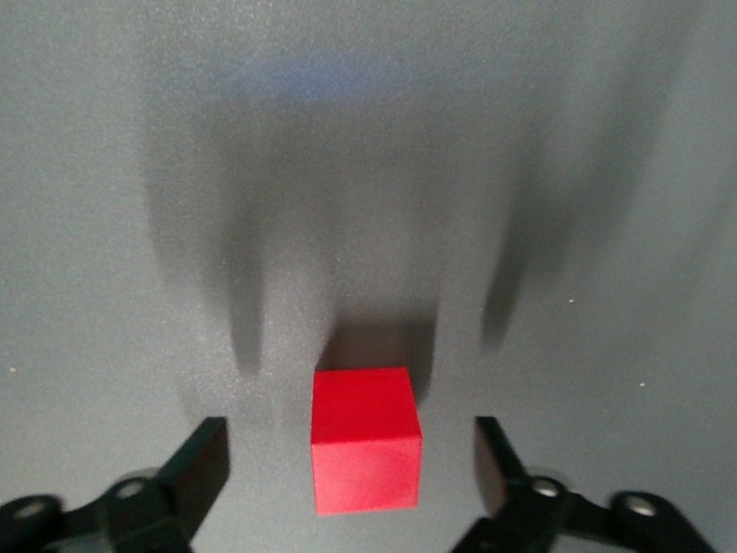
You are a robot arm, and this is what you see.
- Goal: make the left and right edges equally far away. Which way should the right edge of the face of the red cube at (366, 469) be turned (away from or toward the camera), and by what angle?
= turn it toward the camera by 5°
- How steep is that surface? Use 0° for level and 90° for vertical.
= 2°
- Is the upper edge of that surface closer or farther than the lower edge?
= closer
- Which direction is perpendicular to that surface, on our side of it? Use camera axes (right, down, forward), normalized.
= (0.06, 0.38, -0.92)
